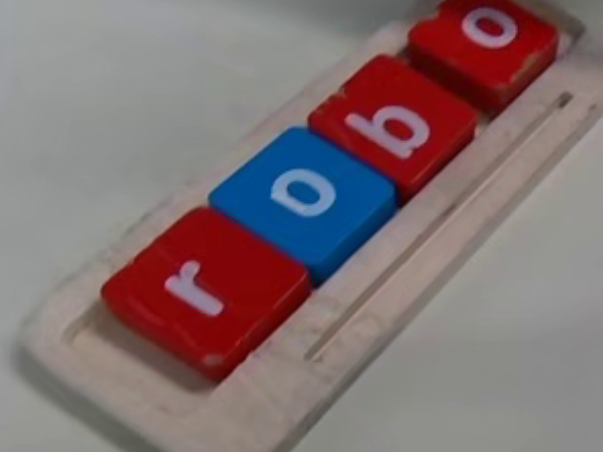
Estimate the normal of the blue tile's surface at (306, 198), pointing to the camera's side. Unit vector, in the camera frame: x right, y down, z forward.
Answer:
(-0.06, -0.62, -0.78)
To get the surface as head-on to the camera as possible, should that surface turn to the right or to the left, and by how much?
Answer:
turn it 4° right
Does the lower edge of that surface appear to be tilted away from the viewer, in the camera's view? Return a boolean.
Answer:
false
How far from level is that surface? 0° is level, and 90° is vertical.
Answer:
2°
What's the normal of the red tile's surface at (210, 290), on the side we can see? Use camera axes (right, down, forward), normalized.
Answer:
(-0.07, -0.61, -0.79)
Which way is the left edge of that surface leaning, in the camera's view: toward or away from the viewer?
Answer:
away
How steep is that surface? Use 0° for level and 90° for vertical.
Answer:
2°
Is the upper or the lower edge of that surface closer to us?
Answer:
lower
